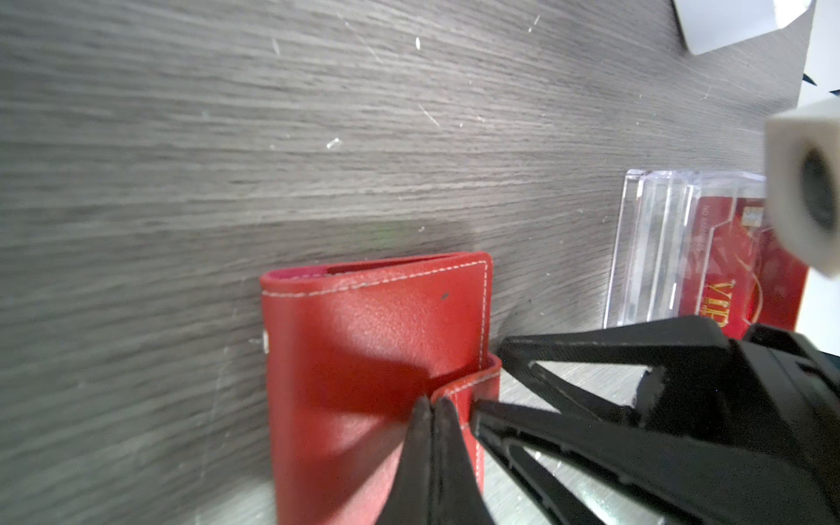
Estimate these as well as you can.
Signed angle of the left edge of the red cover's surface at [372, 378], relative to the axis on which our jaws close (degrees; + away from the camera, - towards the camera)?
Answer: -32
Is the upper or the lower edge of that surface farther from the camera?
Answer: Lower.
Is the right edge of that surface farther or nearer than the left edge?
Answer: Farther.
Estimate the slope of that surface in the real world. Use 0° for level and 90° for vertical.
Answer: 1°.
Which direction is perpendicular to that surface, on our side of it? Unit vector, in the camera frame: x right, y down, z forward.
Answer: [0.53, 0.19, -0.83]
